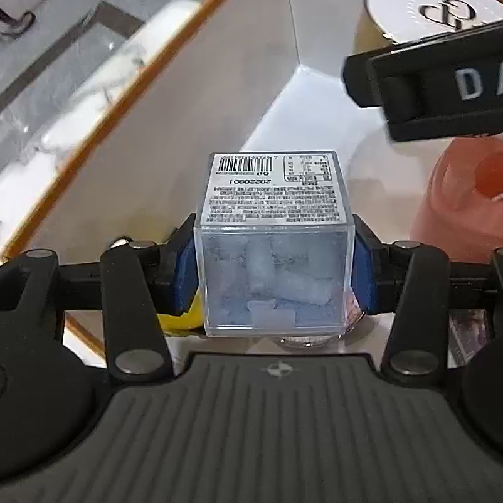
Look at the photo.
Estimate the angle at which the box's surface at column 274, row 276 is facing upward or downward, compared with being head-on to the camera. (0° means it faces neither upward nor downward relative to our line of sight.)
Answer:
Down by 35 degrees
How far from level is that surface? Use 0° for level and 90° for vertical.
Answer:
51 degrees
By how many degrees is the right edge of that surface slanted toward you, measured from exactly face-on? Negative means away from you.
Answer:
0
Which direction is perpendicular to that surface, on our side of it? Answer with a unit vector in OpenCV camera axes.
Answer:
x=-0.05, y=0.53, z=-0.85
